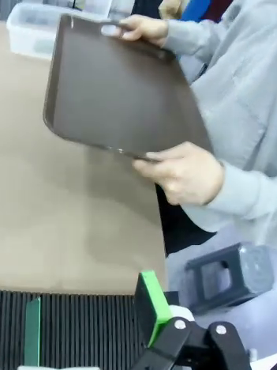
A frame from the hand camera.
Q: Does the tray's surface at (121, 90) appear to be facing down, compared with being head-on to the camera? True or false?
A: false
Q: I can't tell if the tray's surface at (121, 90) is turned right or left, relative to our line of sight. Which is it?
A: right
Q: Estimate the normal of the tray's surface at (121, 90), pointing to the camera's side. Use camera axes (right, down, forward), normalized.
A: x=0.45, y=-0.50, z=-0.74
